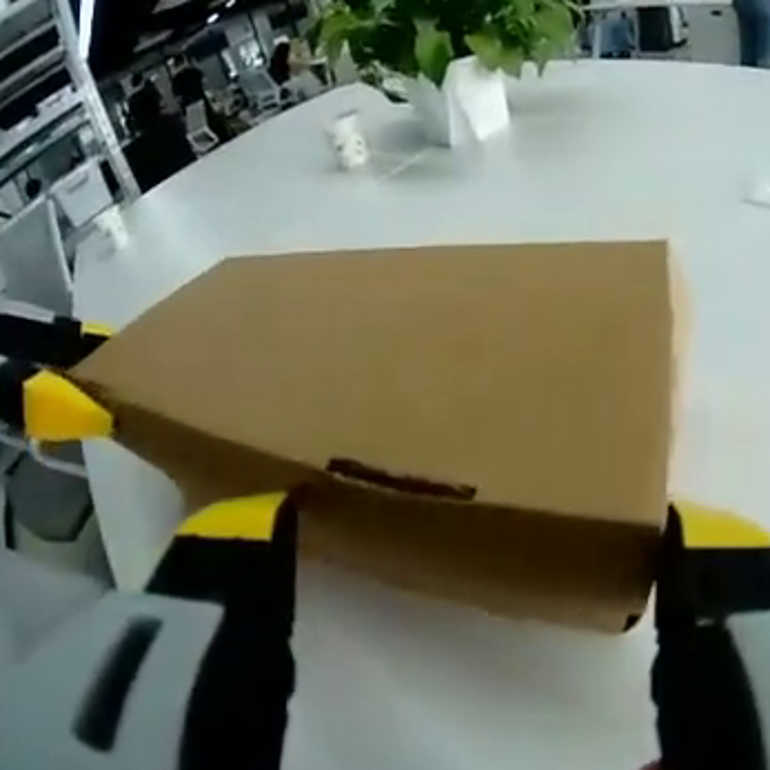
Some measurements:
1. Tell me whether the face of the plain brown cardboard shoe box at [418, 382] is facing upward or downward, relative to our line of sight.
Up.
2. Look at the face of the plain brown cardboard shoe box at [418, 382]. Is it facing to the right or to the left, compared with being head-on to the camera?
Left.
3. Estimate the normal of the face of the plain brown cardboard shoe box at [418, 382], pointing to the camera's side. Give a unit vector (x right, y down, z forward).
[-0.28, -0.75, -0.60]
